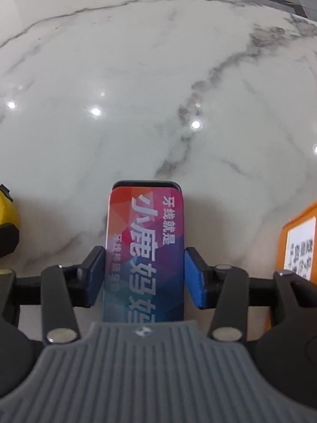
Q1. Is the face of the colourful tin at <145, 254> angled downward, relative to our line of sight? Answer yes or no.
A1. No

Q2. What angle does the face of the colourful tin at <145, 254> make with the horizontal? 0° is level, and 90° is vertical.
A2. 3°

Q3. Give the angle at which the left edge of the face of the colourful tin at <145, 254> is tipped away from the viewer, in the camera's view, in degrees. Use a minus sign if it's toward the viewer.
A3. -2

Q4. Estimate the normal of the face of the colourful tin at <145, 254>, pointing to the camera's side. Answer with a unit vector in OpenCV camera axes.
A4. (0.07, -0.35, -0.93)

